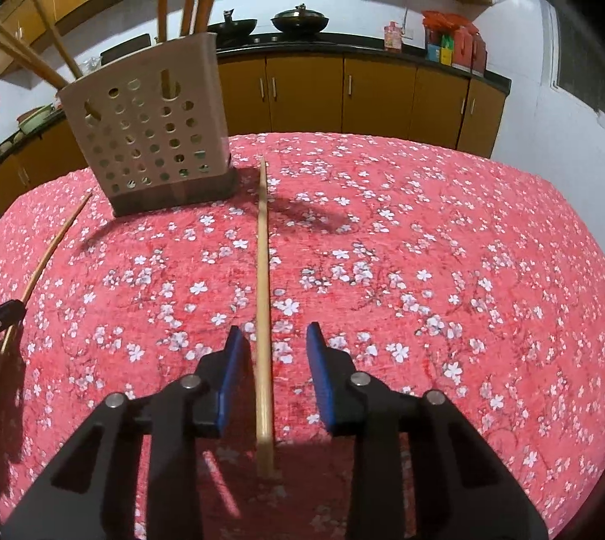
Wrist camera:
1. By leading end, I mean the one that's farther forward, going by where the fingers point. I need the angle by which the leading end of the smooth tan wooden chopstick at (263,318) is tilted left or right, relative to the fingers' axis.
left by 2°
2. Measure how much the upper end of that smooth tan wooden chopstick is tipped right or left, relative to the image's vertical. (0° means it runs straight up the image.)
left by 1°
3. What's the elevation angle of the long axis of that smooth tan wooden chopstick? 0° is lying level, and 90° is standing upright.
0°
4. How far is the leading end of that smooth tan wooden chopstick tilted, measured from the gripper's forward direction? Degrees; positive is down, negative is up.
-36
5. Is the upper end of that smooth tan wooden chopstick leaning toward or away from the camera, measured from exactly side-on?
away from the camera
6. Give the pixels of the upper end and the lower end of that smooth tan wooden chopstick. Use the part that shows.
(263,156) and (266,478)
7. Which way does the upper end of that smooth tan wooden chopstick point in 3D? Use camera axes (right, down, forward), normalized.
x=-0.10, y=-0.77, z=0.63
